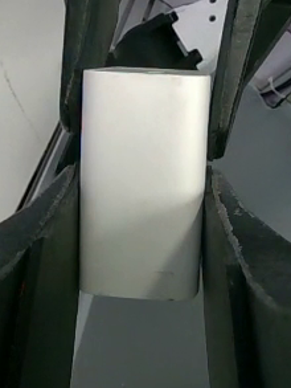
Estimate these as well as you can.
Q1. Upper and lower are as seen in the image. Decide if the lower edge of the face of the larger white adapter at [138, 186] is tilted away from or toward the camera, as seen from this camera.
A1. away from the camera

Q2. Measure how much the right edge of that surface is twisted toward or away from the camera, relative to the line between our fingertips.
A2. toward the camera by 1 degree

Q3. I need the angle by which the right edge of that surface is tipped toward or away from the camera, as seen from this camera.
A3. toward the camera by 5 degrees

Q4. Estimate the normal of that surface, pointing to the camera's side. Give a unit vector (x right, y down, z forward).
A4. [-0.07, 0.19, -0.98]

